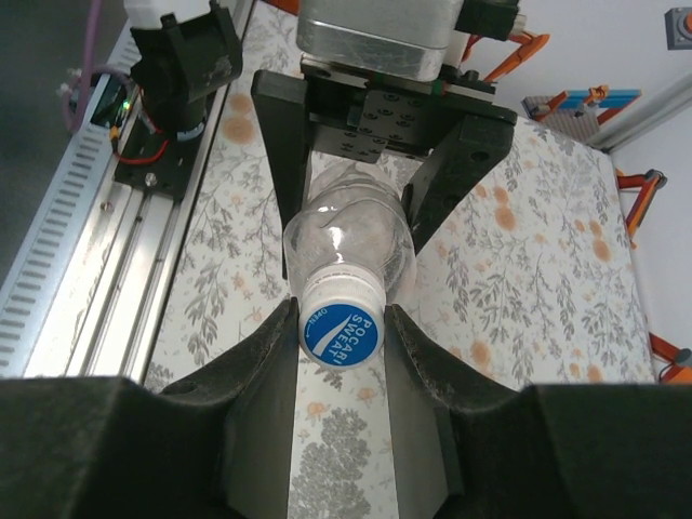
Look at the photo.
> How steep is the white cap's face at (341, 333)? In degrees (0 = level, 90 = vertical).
49°
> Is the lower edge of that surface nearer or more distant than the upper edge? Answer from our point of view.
more distant
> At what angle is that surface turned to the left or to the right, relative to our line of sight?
1° left
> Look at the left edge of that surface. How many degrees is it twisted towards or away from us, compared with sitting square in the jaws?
0°
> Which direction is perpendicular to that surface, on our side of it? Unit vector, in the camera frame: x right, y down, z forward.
[-0.01, 0.38, -0.92]
